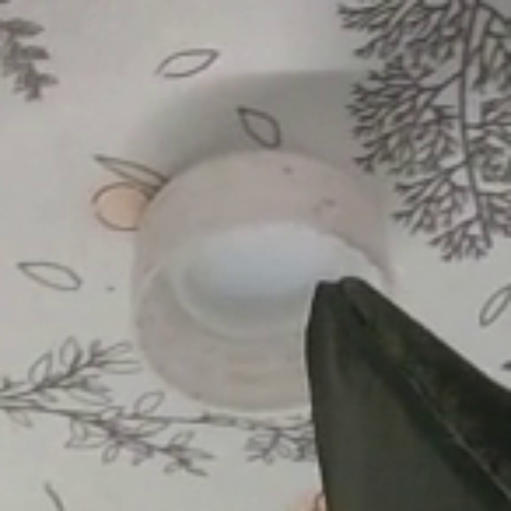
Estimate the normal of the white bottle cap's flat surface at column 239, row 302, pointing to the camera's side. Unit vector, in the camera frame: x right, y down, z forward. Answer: [0.08, 0.72, -0.69]
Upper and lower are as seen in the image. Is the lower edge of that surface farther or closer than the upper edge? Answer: Farther.
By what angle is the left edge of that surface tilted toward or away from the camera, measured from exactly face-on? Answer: 6 deg toward.
